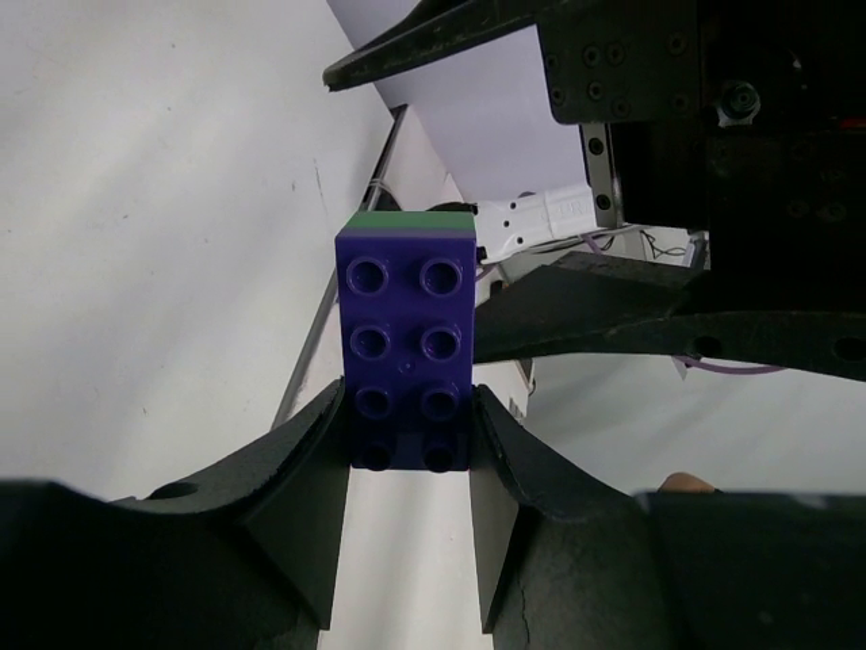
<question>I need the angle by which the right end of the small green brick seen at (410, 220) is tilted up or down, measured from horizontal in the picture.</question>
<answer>down by 1°</answer>
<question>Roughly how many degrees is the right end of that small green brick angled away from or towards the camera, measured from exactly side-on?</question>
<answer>towards the camera by 6°</answer>
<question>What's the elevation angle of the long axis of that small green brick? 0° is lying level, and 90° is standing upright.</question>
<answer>65°</answer>
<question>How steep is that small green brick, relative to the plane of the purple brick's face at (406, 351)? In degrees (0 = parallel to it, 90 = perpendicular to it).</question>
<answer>3°</answer>
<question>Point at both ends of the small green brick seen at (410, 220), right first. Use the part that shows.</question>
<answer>(474, 221) and (345, 219)</answer>
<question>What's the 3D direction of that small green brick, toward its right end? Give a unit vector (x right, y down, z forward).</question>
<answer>x=1.00, y=0.03, z=-0.05</answer>
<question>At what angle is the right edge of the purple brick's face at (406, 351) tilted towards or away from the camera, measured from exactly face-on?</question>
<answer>towards the camera by 3°</answer>
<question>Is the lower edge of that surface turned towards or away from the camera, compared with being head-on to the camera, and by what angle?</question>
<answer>away from the camera by 24°</answer>
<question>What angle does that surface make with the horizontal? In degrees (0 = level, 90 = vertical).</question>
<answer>69°</answer>
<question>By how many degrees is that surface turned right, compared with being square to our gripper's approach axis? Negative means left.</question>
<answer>0</answer>
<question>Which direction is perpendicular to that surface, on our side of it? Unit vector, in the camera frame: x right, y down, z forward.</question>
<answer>x=-0.01, y=0.36, z=-0.93</answer>
